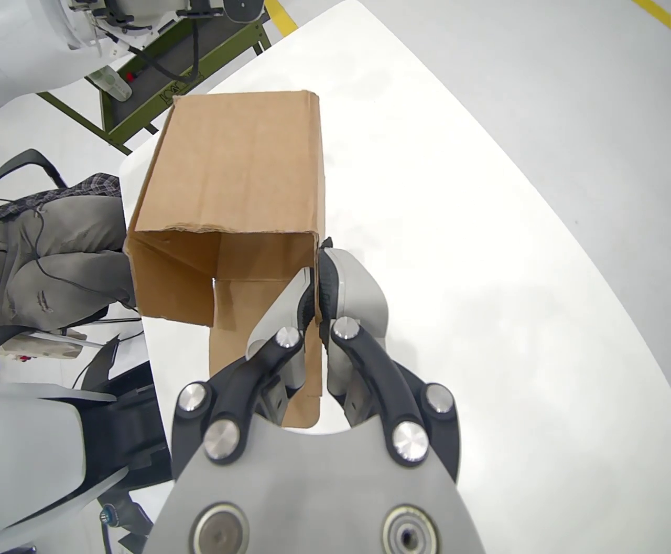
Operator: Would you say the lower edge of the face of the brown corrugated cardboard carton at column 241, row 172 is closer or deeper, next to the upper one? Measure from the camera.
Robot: closer
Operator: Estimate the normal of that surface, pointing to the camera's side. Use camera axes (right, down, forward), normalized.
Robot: (0.03, -0.23, -0.97)
